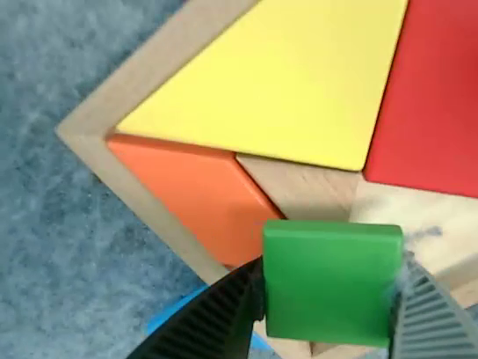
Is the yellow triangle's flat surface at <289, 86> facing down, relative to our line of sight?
Yes.
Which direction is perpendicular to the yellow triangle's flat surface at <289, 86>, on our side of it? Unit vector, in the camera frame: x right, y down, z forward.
(-0.17, 0.42, -0.89)
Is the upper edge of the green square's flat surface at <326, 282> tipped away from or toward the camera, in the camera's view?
Toward the camera.
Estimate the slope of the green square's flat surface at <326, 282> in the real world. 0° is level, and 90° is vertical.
9°.
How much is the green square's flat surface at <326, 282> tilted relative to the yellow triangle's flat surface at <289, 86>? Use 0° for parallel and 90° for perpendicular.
8°.
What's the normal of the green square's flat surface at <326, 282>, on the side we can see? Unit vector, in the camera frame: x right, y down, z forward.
(-0.28, 0.32, -0.90)
